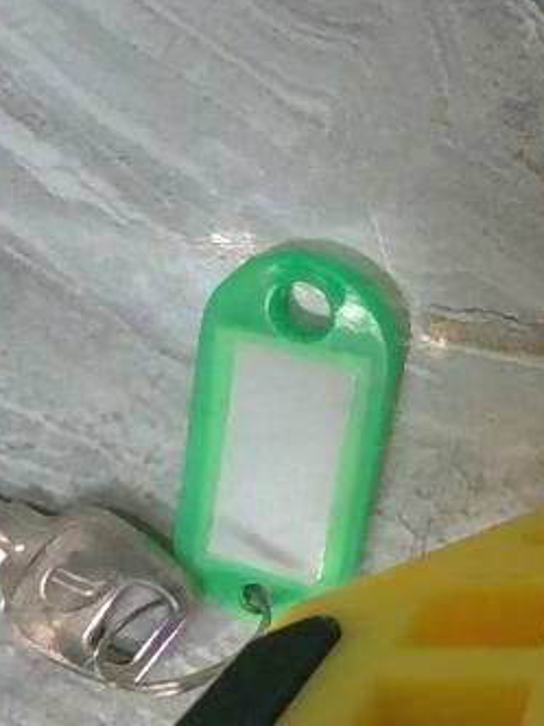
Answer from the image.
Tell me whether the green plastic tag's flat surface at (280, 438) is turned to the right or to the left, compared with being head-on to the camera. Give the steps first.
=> Normal (right, down, forward): x=-0.41, y=0.40, z=-0.82
Result: left
